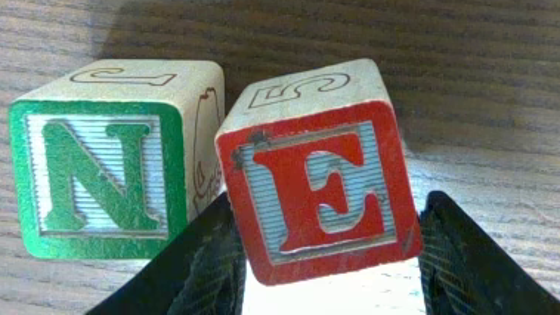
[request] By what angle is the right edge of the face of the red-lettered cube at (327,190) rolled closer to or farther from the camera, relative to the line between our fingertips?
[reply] 0 deg
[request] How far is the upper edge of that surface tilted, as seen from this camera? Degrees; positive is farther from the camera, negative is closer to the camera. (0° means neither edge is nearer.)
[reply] -23
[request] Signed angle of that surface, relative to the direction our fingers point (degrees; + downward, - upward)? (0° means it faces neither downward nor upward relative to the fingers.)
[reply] -20
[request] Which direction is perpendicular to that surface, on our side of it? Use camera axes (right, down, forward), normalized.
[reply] [-0.10, 0.32, -0.94]
